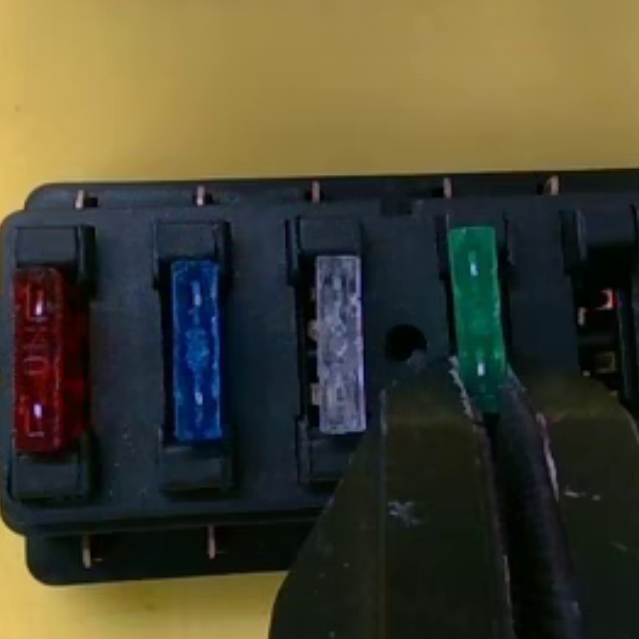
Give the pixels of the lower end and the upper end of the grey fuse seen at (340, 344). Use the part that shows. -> (341, 435) and (338, 255)
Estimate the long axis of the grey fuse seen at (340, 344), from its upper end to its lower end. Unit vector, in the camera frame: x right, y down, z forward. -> [0.01, 0.98, -0.18]
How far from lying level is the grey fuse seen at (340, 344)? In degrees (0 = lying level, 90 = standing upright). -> 1°
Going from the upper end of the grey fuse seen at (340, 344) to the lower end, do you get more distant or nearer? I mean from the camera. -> nearer
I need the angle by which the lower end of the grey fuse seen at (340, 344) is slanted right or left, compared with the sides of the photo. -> right by 1°
